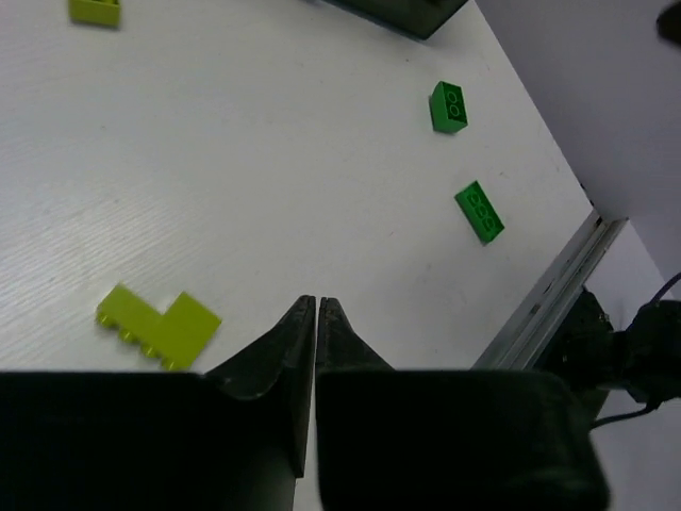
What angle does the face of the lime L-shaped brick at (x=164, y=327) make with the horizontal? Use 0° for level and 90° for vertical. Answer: 1 degree.
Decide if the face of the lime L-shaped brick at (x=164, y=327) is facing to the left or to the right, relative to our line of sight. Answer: Right.
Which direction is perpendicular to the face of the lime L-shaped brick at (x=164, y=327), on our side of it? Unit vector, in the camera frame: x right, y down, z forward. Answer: [0.51, -0.21, -0.84]
